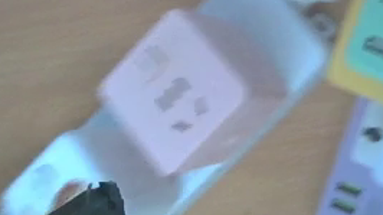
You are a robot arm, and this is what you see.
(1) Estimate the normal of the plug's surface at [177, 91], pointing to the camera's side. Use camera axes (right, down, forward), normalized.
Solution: x=-0.46, y=0.00, z=-0.89
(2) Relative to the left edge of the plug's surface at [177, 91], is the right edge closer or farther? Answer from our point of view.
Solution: closer
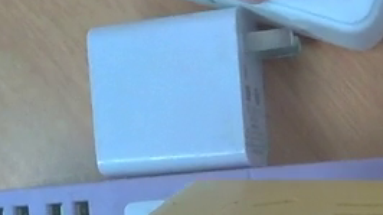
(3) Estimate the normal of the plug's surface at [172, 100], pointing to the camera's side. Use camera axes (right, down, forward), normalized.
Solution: x=-0.37, y=-0.10, z=-0.92
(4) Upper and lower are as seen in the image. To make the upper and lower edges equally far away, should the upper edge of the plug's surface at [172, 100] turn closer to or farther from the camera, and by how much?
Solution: turn it closer to the camera by 7°
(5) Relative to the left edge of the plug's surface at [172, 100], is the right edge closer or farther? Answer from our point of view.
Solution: closer
